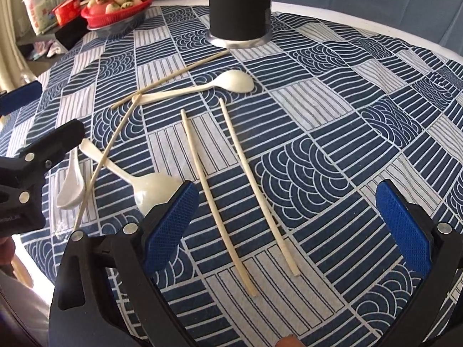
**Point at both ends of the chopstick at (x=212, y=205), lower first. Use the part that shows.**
(x=255, y=296) and (x=182, y=109)

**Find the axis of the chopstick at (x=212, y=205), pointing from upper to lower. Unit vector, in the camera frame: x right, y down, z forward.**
x=0.35, y=0.81, z=-0.48

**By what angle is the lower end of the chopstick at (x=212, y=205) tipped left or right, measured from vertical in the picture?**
right by 21°

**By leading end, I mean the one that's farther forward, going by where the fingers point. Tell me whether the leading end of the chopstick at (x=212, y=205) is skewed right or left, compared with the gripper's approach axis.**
left

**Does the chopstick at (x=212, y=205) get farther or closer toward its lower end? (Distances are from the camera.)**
closer

